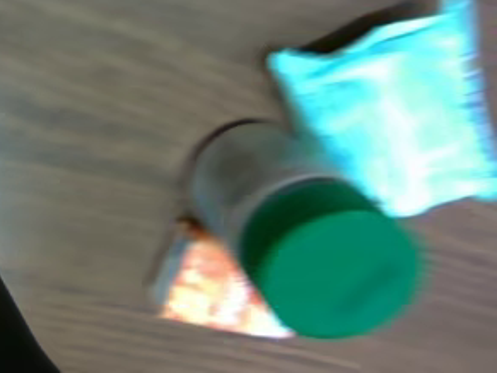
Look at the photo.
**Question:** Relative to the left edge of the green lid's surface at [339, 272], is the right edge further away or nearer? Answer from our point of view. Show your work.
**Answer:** Normal (right, down, forward): [0.41, 0.46, -0.78]
Result: Further away

